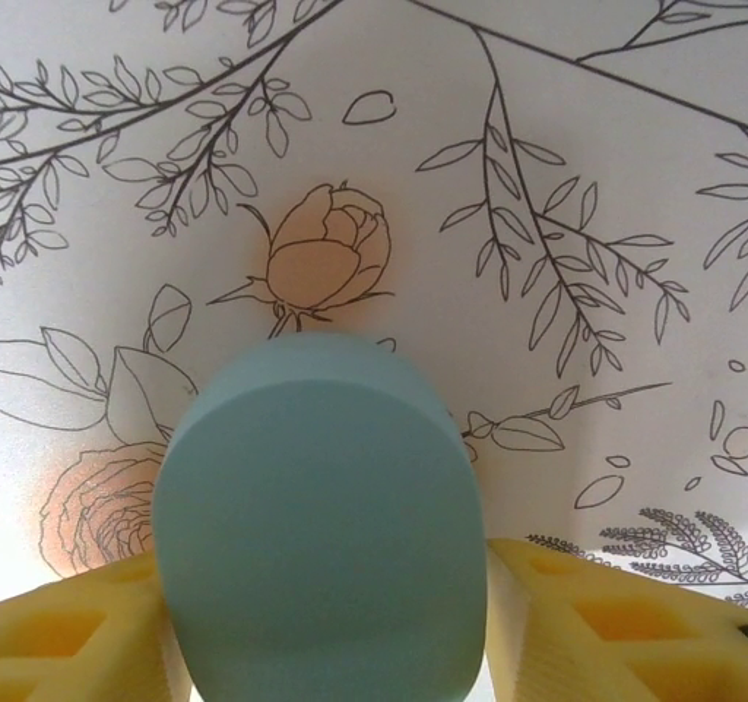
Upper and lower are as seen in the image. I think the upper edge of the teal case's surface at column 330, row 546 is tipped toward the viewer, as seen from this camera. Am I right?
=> yes
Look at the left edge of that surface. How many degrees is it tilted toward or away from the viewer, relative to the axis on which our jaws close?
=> toward by 2 degrees
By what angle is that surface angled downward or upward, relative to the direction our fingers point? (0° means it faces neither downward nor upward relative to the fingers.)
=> up by 9 degrees
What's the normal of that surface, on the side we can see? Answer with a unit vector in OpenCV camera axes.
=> (0.10, 0.28, -0.95)
